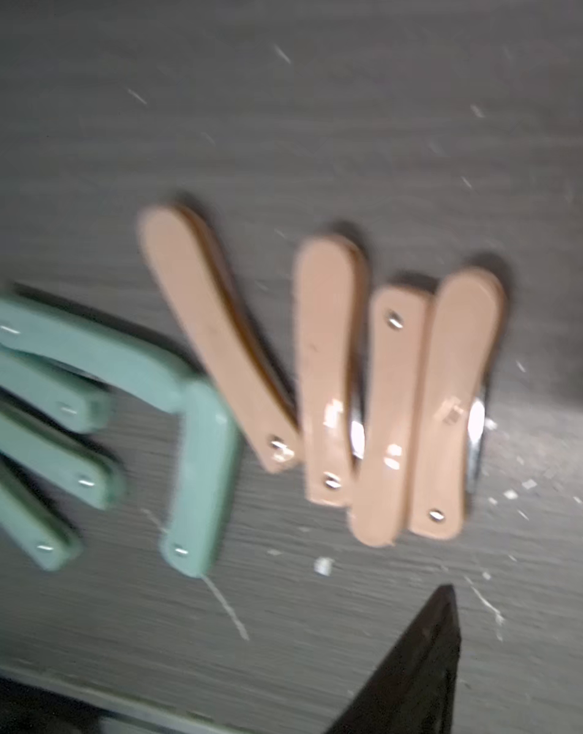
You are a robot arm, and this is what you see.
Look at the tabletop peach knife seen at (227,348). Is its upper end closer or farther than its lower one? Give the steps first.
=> Ends: upper (154,206); lower (289,468)
Axis, lower to upper (right, down, forward): x=-0.40, y=-0.91, z=0.09
Result: Farther.
